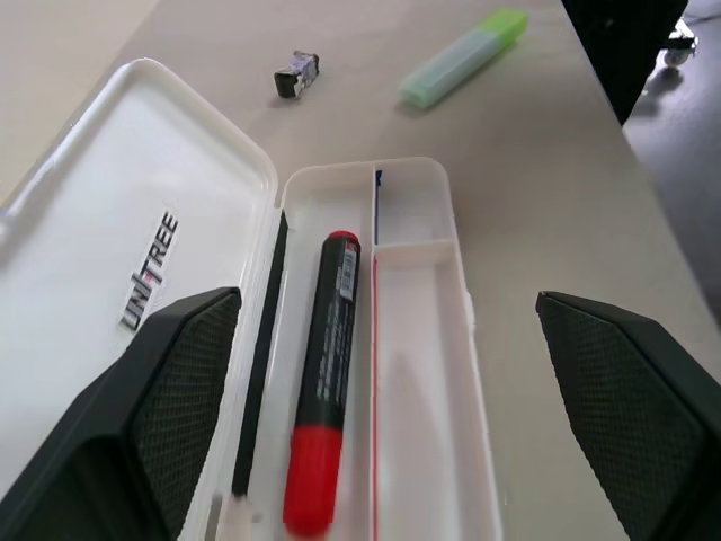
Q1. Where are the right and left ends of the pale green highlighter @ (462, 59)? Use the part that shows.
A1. (525, 11) and (405, 102)

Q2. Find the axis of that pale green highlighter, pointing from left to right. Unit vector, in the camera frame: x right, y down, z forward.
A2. [0.71, -0.64, 0.31]

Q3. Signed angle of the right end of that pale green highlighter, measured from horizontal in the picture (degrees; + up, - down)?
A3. 37

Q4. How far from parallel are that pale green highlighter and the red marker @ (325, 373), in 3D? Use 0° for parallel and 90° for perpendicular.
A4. 41°

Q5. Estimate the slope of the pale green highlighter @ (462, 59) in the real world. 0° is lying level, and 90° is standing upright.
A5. 6°

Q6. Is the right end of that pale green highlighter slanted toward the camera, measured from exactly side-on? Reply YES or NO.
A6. NO

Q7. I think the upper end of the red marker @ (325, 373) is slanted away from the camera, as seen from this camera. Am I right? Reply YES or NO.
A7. YES

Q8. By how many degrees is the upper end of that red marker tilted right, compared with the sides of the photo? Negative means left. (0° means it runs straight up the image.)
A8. 8

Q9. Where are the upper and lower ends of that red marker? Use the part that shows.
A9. (344, 231) and (303, 536)

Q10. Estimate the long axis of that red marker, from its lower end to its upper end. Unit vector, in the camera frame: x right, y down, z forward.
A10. [0.08, -0.80, 0.59]

